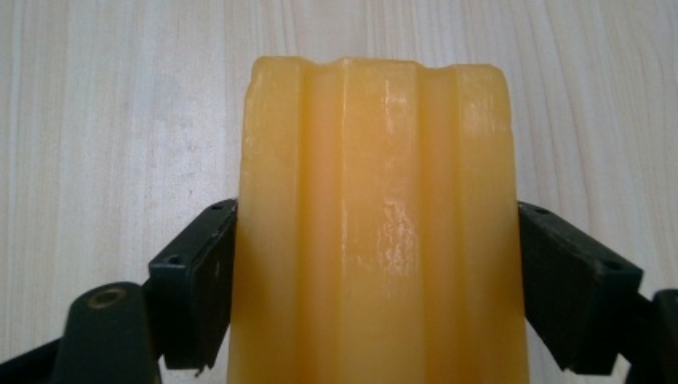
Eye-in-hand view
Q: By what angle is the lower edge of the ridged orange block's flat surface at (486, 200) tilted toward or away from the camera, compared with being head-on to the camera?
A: 8 deg toward
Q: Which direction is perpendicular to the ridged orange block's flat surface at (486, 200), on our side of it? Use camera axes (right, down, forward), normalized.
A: x=0.01, y=-0.15, z=-0.99
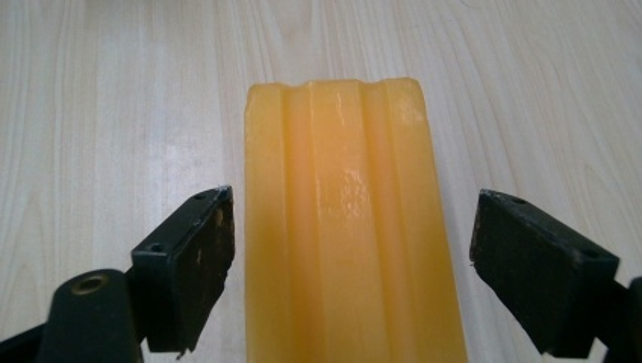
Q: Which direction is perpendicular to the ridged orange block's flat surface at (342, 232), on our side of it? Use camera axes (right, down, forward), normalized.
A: x=0.01, y=-0.27, z=-0.96
